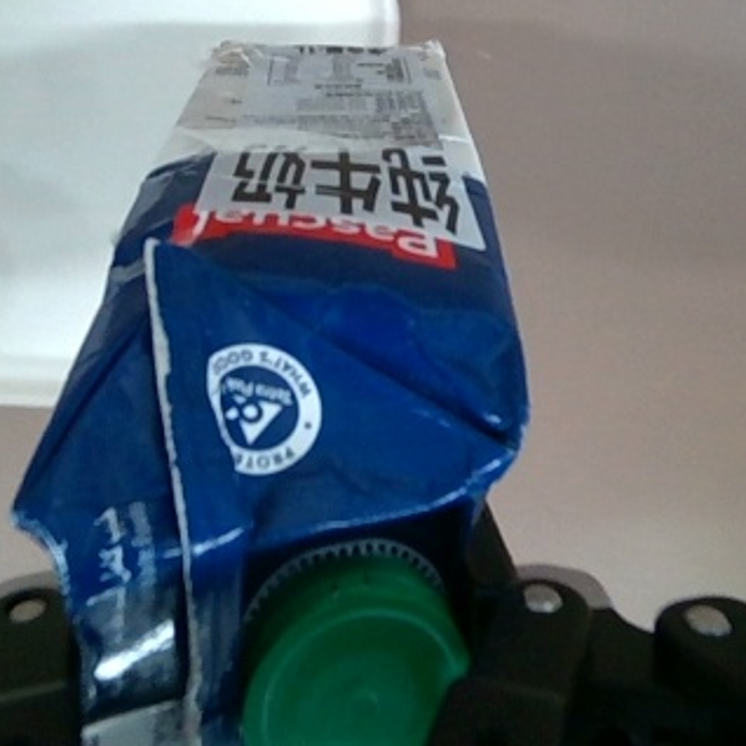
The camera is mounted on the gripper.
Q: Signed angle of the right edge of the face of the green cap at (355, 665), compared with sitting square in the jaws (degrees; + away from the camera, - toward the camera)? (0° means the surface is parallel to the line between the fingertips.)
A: 5
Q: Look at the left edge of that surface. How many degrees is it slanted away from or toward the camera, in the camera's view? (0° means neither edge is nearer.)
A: 6 degrees toward
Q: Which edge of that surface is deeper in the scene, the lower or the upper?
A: lower
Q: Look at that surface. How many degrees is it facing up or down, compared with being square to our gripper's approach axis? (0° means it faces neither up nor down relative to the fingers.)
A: 2 degrees down
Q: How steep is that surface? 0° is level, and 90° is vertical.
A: 15 degrees
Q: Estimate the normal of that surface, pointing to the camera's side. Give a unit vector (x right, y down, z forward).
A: (0.10, 0.35, -0.93)
